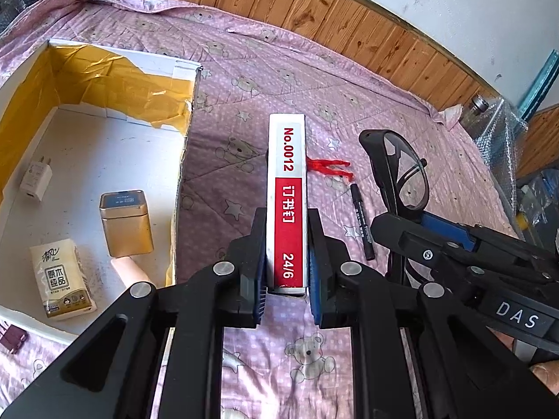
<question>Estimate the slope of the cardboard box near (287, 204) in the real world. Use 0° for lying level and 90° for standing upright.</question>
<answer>22°.</answer>
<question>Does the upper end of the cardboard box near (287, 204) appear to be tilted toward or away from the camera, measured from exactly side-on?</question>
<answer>Away from the camera.</answer>
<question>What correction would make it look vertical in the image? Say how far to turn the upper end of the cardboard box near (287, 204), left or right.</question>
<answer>0°.</answer>
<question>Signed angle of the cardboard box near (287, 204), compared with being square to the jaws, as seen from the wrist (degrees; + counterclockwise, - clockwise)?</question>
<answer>0</answer>
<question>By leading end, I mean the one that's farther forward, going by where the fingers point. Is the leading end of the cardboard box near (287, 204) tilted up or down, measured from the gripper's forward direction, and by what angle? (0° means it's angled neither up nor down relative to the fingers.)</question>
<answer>53° up.</answer>
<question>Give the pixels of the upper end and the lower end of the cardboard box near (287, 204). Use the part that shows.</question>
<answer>(287, 114) and (287, 294)</answer>
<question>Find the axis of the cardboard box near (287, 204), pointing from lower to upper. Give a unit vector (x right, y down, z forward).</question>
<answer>[0.01, -0.99, 0.14]</answer>
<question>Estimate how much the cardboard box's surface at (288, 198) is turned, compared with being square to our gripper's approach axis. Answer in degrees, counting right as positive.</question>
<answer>2</answer>
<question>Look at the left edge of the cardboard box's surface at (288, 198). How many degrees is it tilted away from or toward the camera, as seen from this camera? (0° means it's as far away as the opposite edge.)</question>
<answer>3° toward the camera.</answer>
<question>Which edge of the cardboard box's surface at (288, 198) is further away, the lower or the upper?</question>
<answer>The upper edge.</answer>
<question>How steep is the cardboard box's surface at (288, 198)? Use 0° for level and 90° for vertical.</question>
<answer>30°.</answer>
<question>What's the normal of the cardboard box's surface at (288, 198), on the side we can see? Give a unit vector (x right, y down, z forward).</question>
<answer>[0.02, -0.15, -0.99]</answer>
